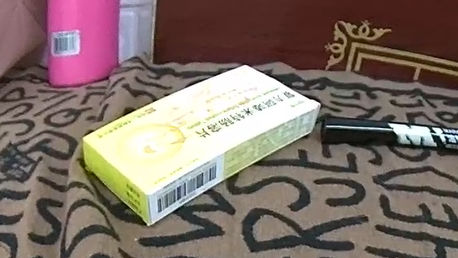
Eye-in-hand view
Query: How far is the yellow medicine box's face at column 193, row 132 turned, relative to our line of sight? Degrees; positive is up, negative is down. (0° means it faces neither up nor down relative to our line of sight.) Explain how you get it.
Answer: Normal (right, down, forward): x=0.03, y=-0.82, z=-0.57
Result: 55
